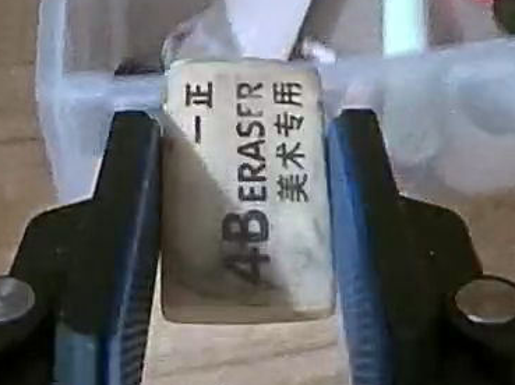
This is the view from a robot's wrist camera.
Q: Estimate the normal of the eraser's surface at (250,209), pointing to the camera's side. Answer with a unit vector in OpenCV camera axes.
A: [0.05, -0.31, -0.95]
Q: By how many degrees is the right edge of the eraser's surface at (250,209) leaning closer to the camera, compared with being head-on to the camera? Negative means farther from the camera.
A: -2
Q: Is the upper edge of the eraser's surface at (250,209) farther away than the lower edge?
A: Yes.
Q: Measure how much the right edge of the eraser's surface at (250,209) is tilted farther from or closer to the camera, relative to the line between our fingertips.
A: Farther from the camera by 1°.
